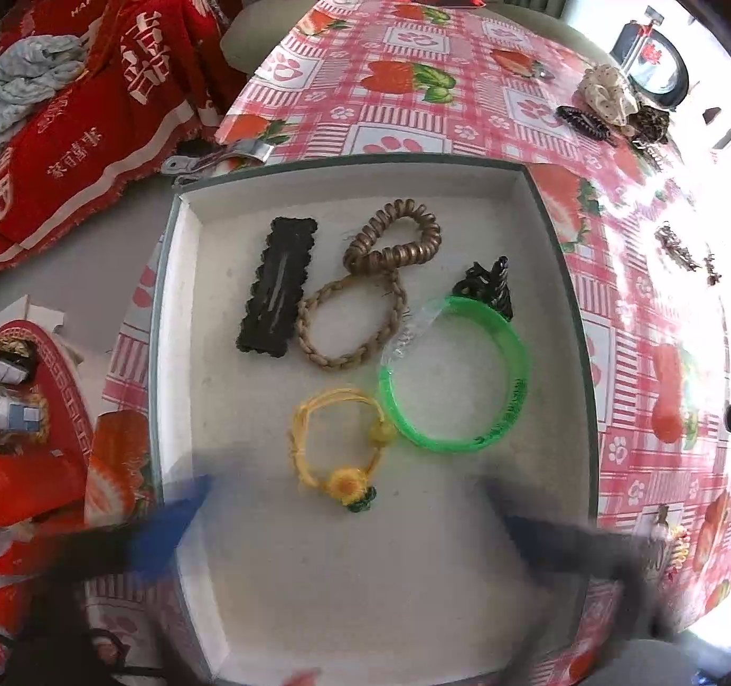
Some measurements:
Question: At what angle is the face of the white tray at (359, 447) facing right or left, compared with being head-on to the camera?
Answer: left by 1 degree

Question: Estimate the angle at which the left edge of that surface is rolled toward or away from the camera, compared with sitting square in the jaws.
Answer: away by 4 degrees

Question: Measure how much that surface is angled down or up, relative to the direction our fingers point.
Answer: up by 25 degrees

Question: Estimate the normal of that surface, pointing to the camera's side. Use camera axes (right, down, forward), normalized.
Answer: (0.00, -0.22, -0.98)

